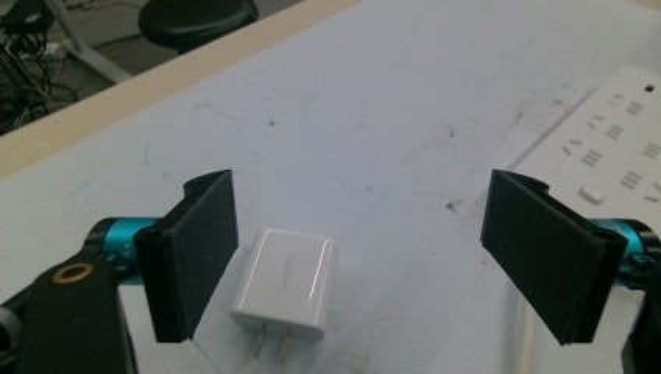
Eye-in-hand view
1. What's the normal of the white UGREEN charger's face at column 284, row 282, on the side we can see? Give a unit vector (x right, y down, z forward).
x=0.07, y=-0.61, z=-0.79
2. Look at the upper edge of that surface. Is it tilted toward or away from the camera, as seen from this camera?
away
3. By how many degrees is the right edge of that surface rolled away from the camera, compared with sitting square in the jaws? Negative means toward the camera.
4
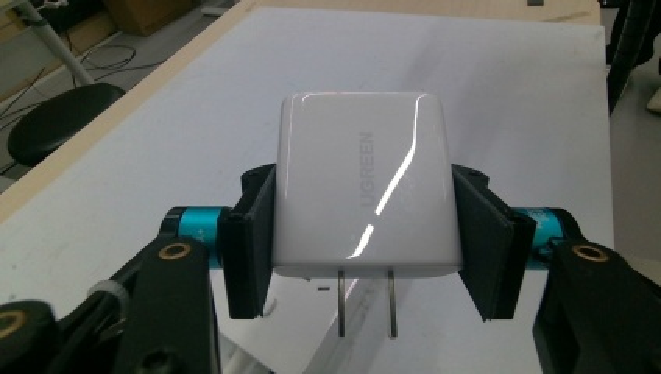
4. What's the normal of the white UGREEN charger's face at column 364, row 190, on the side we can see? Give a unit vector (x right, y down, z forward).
x=-0.03, y=-0.33, z=-0.94
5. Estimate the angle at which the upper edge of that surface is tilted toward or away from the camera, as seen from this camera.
18 degrees away
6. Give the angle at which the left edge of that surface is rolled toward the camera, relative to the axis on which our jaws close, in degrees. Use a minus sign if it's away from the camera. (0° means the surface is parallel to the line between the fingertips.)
-2
